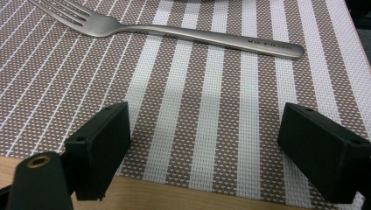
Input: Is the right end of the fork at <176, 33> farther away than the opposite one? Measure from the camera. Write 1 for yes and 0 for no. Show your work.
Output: Ends: right <304, 50>; left <31, 14>
Axis, left to right (right, down, forward): [0.98, 0.17, -0.11]
Result: 0
